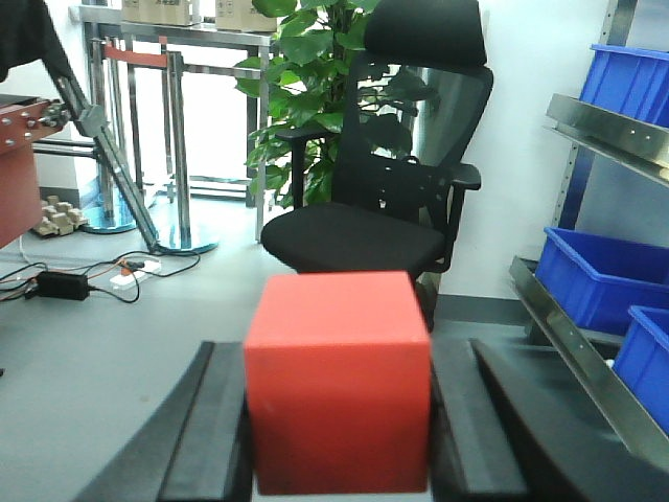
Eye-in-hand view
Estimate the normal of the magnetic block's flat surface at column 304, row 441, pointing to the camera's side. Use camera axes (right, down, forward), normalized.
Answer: [0.03, 0.38, -0.92]
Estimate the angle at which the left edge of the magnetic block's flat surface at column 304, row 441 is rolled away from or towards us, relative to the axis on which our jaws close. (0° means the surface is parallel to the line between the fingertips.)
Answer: 1 degree towards.
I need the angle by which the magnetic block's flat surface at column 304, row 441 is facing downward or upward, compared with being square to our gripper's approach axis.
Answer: 1 degree up.
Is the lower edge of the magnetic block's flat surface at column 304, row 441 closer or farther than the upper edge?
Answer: Farther.
